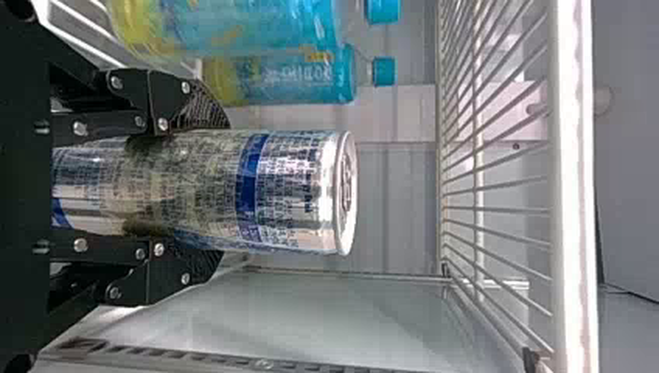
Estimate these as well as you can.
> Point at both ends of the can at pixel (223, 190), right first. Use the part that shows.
(357, 199) and (51, 178)
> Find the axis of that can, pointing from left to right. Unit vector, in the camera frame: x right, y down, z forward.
(0.99, 0.06, -0.15)
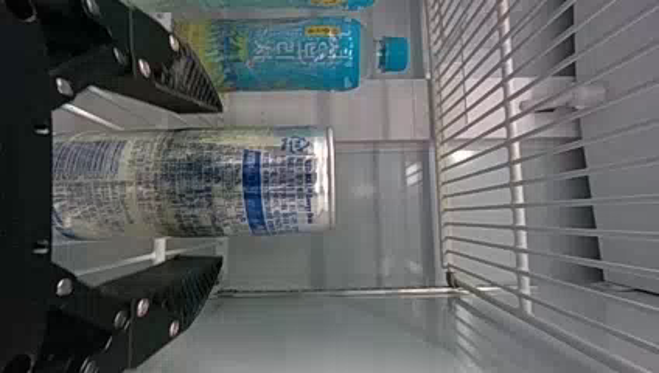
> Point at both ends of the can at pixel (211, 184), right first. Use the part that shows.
(334, 181) and (53, 189)
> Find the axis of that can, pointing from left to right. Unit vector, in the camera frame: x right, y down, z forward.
(1.00, -0.03, 0.03)
